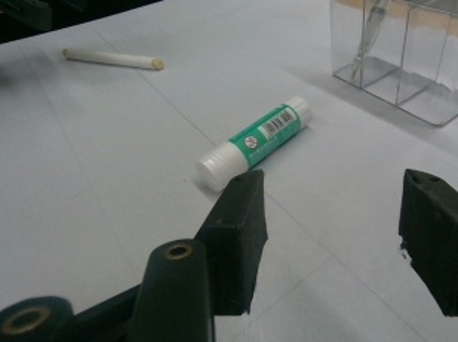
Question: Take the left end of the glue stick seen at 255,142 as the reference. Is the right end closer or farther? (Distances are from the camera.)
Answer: farther

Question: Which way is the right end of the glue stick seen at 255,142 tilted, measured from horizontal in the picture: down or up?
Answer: up

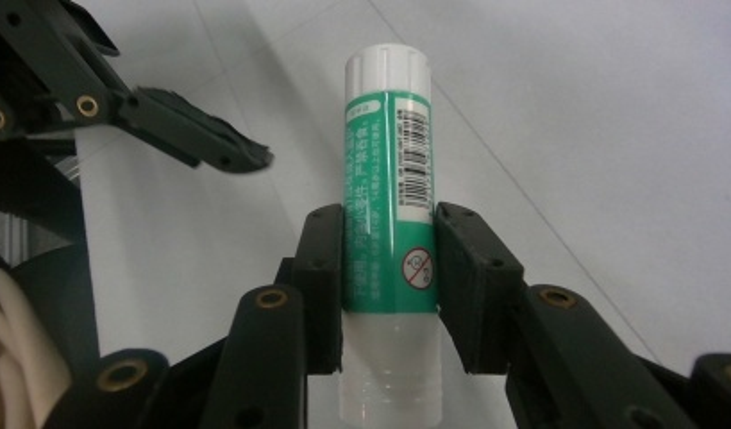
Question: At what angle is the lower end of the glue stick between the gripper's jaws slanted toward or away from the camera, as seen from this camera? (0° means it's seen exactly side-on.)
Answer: 7° toward

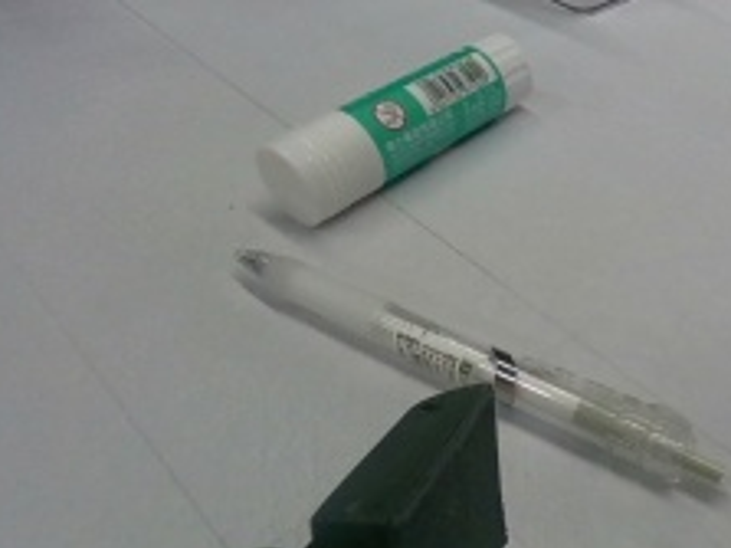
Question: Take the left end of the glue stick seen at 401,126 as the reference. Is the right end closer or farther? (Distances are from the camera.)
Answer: farther

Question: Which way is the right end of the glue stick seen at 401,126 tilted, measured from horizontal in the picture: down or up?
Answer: up

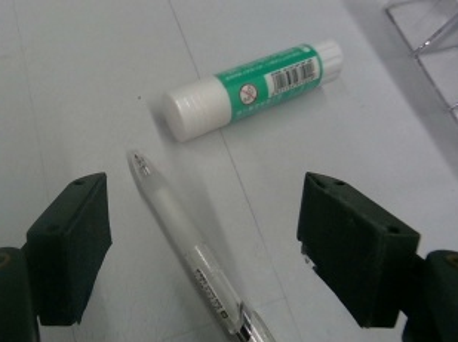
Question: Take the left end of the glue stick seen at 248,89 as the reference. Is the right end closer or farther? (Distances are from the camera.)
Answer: farther

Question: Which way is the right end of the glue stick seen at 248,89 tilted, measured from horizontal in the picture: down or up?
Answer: up

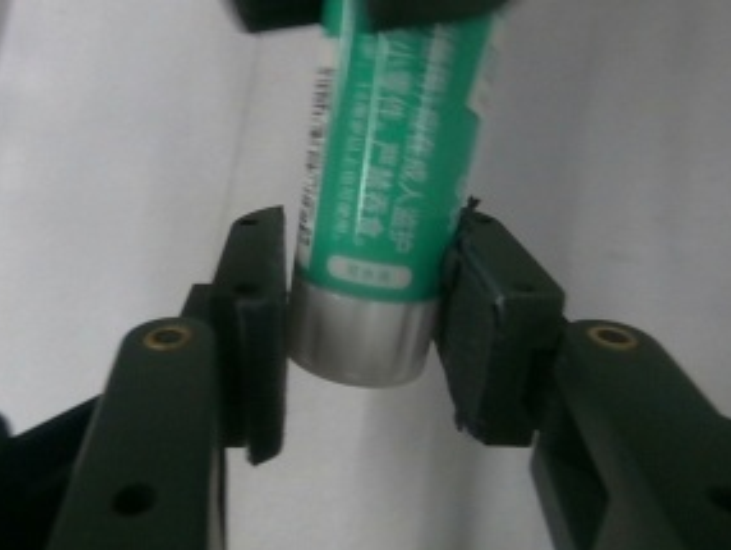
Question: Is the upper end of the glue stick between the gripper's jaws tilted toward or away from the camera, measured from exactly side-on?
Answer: toward

